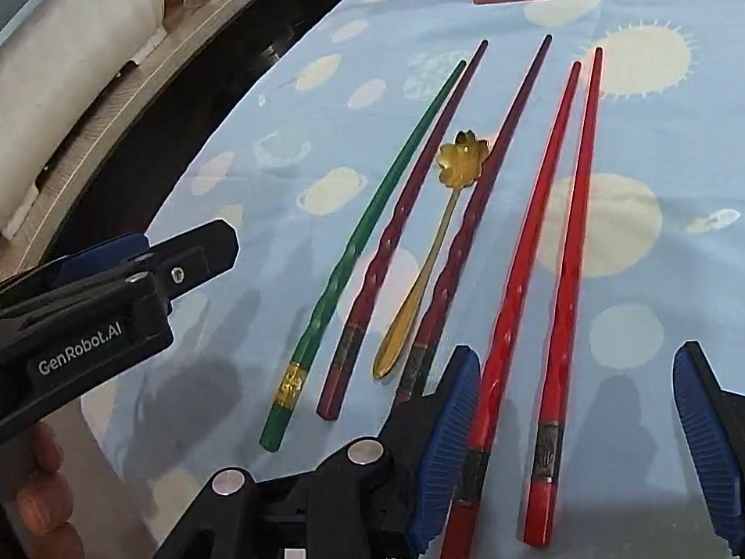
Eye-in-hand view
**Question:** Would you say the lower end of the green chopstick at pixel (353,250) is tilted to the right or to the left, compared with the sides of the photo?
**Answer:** Left

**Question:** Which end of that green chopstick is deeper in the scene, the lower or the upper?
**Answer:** Upper

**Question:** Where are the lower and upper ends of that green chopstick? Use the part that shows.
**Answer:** (266,450) and (465,60)

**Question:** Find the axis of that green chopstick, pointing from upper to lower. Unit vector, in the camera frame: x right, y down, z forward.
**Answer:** (-0.42, 0.85, -0.33)

